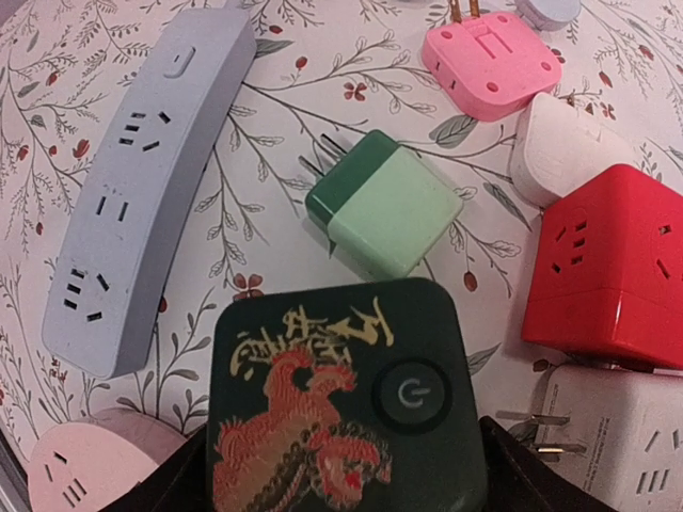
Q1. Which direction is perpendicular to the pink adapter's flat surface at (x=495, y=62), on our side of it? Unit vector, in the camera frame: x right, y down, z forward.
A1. x=-0.02, y=-0.19, z=-0.98

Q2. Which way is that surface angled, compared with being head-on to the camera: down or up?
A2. up

